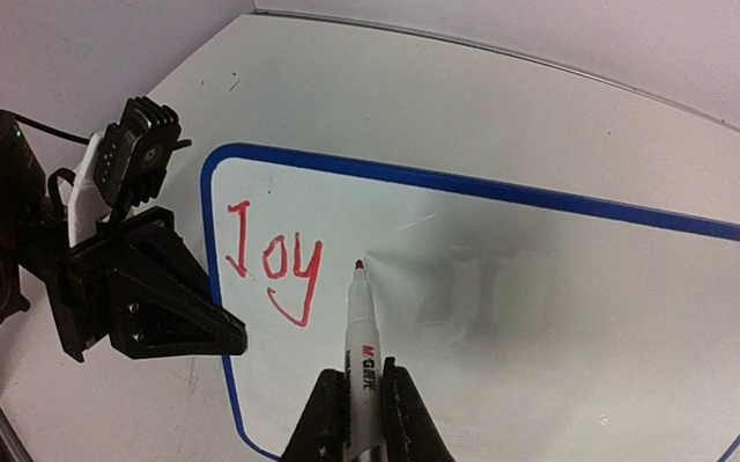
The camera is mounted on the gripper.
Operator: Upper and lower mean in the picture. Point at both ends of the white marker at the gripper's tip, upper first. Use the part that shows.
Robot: <360, 261> and <367, 461>
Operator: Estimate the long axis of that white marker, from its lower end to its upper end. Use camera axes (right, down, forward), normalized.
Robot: x=-0.04, y=-0.48, z=0.88
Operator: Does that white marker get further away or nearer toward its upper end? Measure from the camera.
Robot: Further away.
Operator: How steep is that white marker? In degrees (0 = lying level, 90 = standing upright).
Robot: 28°.
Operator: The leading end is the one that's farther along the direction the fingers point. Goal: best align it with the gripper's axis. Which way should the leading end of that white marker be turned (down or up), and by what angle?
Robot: Turn it 4° up.
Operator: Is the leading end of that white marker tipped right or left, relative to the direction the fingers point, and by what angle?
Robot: 1° left.
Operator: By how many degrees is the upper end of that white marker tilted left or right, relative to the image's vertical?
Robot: 2° left.
